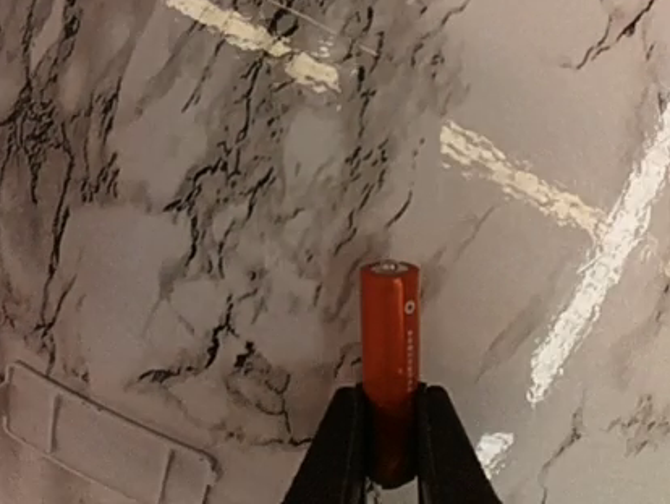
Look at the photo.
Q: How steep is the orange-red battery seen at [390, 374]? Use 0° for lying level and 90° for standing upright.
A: 2 degrees.
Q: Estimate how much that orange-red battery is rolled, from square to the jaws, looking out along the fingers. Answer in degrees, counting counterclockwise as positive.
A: -1
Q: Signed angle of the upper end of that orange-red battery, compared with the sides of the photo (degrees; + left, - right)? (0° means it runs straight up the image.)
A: 0
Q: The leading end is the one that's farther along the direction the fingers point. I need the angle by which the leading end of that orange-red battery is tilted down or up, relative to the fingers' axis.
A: Up by 65 degrees.
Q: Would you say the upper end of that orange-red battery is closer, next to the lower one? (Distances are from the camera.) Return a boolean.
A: True
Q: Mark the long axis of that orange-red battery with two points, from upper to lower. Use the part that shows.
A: [390, 261] and [389, 487]
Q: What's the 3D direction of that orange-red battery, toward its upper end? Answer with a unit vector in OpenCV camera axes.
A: [-0.01, -0.98, -0.21]
